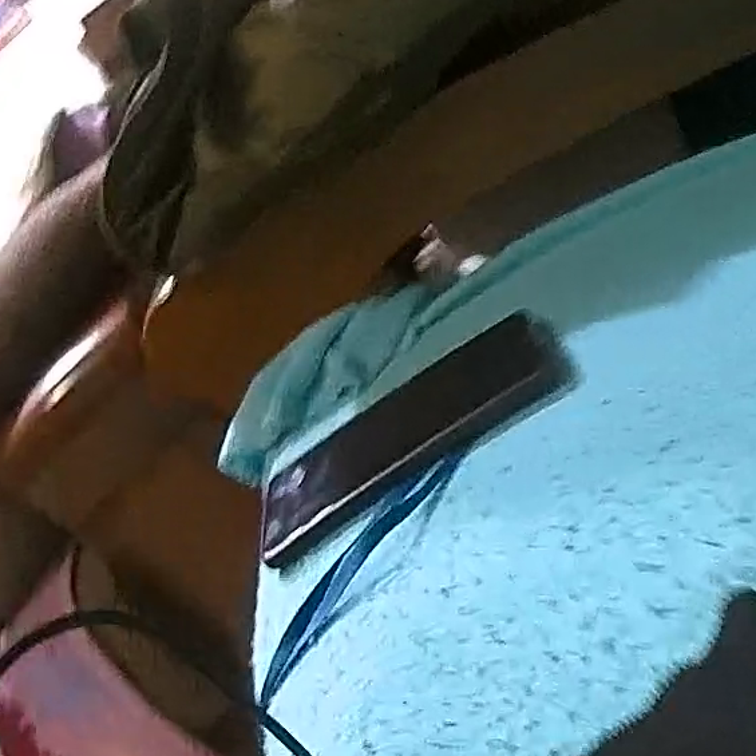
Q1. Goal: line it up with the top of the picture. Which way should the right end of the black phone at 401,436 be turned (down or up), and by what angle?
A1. turn it 33 degrees down

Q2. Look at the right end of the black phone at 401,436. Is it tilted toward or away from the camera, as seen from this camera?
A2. toward the camera

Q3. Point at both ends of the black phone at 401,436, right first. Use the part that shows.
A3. 557,339 and 251,541

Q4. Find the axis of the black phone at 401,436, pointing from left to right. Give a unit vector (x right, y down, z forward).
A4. (0.84, -0.52, -0.18)

